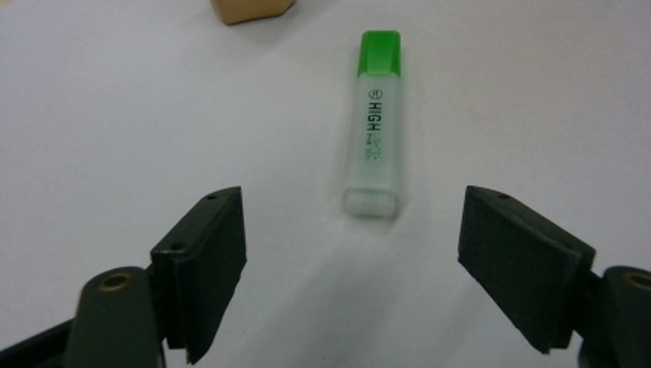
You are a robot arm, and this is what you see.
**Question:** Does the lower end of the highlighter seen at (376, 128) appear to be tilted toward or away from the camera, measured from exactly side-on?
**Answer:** Toward the camera

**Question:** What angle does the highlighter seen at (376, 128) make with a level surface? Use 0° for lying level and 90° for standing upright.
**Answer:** 2°

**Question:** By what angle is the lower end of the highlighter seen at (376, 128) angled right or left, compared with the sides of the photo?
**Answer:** Left by 4°

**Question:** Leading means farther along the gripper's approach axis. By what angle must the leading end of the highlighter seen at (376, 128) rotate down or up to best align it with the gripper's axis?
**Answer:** Turn it down by 43°

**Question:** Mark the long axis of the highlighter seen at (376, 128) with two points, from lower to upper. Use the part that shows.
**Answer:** (370, 216) and (382, 31)

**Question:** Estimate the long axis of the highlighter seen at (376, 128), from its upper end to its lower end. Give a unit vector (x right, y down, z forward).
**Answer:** x=-0.13, y=0.88, z=-0.47

